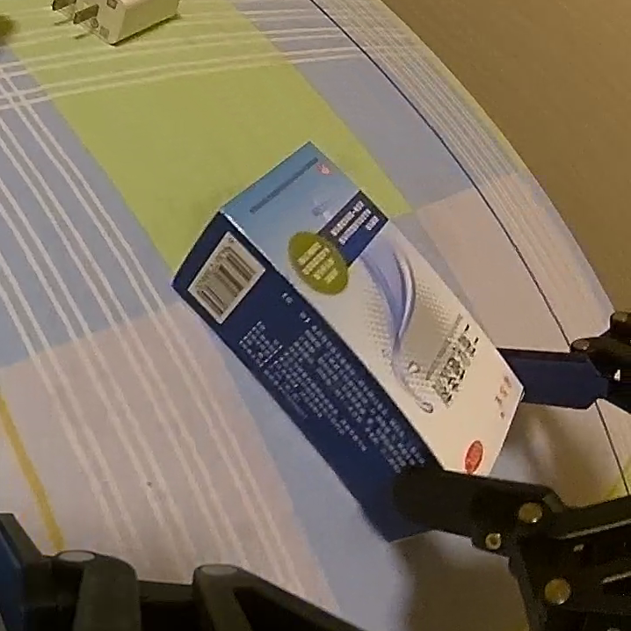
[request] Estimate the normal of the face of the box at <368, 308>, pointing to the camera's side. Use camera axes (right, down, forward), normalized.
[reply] (0.52, -0.47, -0.71)
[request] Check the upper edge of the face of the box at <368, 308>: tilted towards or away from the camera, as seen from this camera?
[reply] Away
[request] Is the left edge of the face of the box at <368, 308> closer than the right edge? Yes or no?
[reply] Yes
